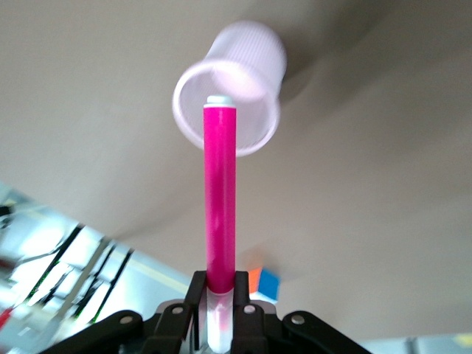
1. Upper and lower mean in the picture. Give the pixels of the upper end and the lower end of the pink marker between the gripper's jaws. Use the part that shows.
(x=220, y=96) and (x=220, y=353)
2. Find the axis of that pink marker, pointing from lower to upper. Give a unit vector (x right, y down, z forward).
x=0.02, y=-0.97, z=-0.26
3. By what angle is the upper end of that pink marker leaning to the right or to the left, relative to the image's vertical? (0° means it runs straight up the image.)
0 degrees
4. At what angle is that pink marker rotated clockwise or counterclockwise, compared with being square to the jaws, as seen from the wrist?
2 degrees CW
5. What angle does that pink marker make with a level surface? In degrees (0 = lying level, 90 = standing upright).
32 degrees
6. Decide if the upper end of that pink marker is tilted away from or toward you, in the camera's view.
Toward
